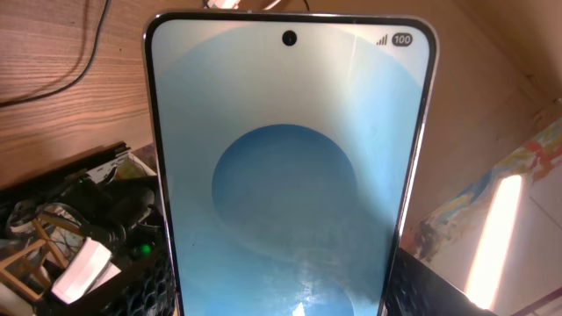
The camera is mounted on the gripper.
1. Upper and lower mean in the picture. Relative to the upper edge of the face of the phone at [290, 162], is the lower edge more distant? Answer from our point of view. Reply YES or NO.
YES
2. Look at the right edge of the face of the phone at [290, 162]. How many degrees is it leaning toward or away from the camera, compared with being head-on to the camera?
1° toward the camera
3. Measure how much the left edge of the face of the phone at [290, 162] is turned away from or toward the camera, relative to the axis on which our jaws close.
2° away from the camera
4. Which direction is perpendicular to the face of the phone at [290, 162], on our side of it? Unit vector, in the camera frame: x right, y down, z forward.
x=-0.04, y=0.34, z=-0.94
